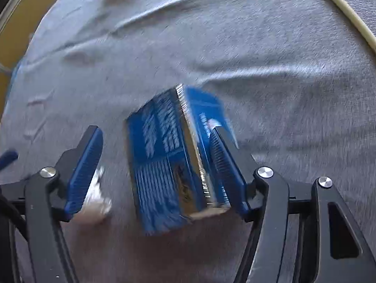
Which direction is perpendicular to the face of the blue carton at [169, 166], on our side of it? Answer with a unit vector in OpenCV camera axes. x=-0.57, y=-0.15, z=-0.81
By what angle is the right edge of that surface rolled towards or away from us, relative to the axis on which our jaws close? 43° towards
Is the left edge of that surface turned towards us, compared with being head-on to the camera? no
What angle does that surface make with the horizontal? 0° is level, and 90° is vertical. 9°
